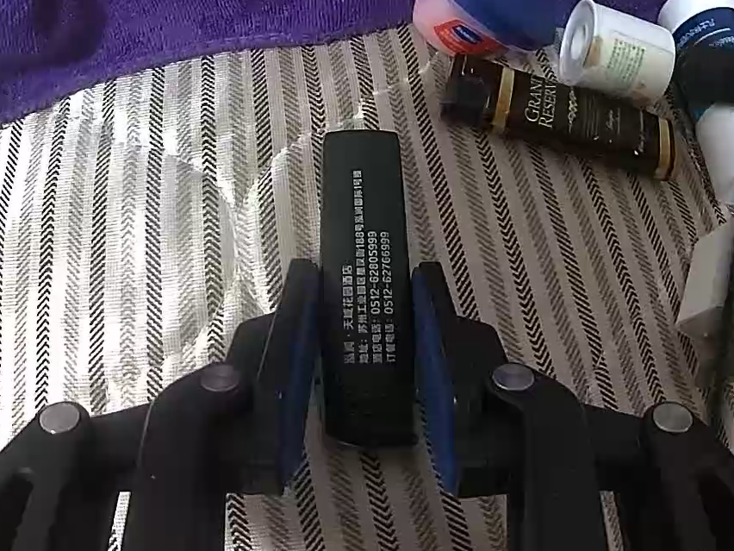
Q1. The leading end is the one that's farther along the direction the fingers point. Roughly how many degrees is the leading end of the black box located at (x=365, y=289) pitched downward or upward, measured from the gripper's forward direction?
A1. Up by 43°.

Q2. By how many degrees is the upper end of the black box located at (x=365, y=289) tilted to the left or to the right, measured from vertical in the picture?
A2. Left by 1°.

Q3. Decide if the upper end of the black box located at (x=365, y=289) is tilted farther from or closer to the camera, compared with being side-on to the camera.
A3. Farther.

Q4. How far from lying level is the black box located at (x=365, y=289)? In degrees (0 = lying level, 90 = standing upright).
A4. 1°.

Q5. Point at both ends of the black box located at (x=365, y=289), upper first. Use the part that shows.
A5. (x=362, y=130) and (x=367, y=448)

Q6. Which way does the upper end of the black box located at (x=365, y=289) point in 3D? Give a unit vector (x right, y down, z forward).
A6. (-0.02, -0.96, 0.30)

